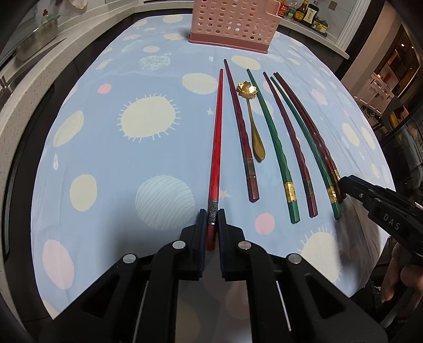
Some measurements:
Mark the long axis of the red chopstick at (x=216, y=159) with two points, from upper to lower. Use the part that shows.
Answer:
(x=221, y=68) and (x=210, y=250)
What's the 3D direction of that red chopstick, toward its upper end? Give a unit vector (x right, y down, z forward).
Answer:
x=0.07, y=-0.90, z=0.43
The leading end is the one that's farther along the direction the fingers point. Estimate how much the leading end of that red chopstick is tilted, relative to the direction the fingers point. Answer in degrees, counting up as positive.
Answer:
49
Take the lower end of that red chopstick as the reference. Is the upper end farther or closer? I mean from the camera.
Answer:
farther
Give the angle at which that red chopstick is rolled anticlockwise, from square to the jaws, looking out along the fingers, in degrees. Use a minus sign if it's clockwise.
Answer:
-5
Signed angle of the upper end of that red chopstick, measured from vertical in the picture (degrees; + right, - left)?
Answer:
4
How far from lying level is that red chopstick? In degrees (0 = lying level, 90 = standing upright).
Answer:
0°
